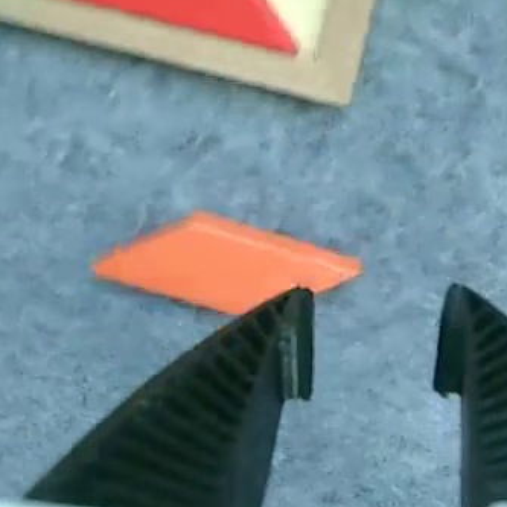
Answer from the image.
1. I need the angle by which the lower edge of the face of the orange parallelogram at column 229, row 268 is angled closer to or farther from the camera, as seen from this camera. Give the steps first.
Normal (right, down, forward): x=-0.14, y=0.51, z=-0.85
Result: Farther from the camera by 32 degrees
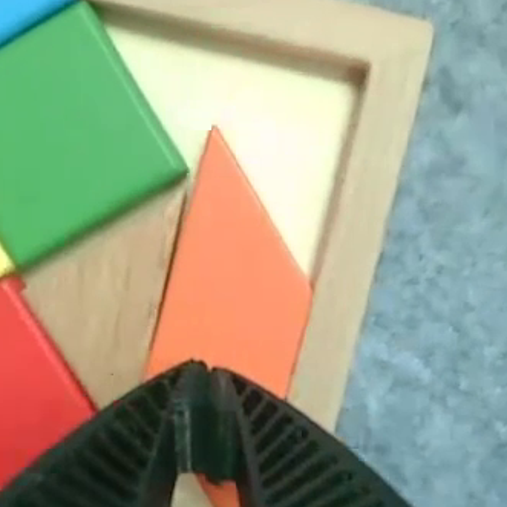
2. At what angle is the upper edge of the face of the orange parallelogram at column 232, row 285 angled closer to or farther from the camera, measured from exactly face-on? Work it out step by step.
Normal (right, down, forward): x=0.03, y=0.04, z=-1.00
Result: Closer to the camera by 5 degrees
